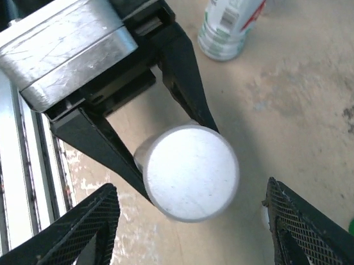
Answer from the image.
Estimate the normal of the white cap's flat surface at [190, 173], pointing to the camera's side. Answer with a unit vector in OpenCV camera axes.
(-0.03, -0.14, -0.99)
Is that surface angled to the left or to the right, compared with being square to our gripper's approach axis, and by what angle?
3 deg right
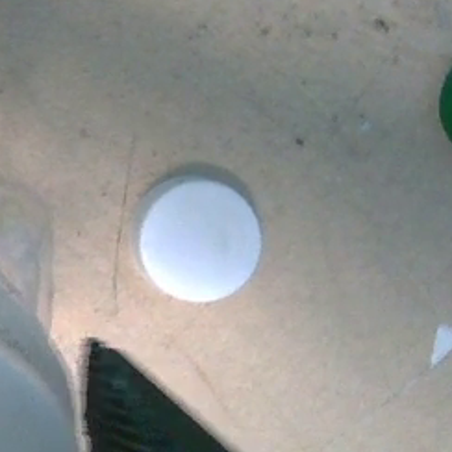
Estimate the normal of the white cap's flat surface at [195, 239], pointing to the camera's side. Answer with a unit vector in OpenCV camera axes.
(0.36, 0.08, -0.93)
